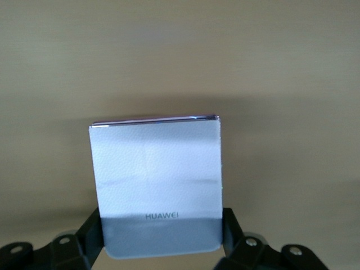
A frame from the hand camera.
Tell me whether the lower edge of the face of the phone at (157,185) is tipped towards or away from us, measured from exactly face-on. Away from us.
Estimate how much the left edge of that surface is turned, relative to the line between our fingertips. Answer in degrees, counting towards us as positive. 2
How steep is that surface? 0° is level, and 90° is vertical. 8 degrees.
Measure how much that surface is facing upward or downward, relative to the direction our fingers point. 1 degree downward.
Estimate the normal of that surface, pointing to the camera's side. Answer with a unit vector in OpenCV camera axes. x=0.03, y=0.13, z=-0.99
